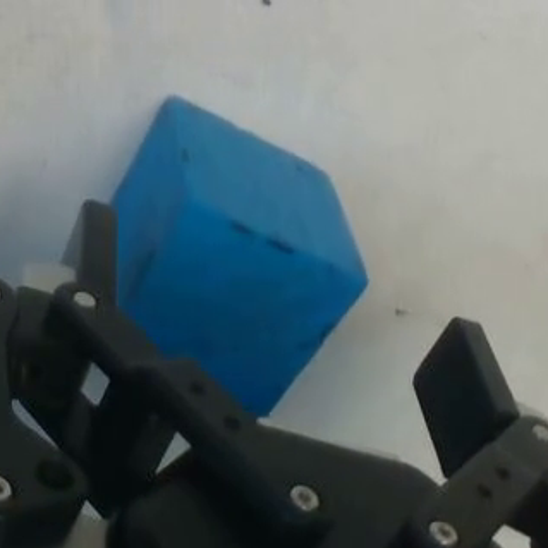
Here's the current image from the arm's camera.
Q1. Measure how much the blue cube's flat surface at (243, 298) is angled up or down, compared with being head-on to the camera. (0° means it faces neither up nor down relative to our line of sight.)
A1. 34° down

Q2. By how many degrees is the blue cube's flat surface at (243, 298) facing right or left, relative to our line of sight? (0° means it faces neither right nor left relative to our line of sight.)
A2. 12° right

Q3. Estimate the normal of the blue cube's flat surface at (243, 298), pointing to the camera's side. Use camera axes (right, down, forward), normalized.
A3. x=0.19, y=0.53, z=-0.83

